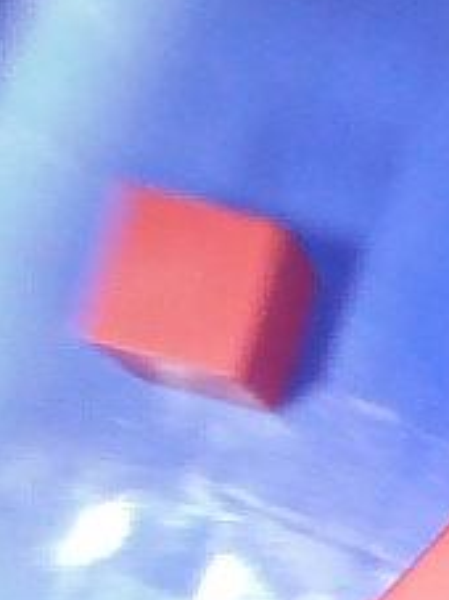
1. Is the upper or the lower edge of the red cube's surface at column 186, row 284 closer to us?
lower
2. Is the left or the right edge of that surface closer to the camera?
right
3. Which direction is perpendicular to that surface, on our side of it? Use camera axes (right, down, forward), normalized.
[-0.27, -0.35, -0.90]
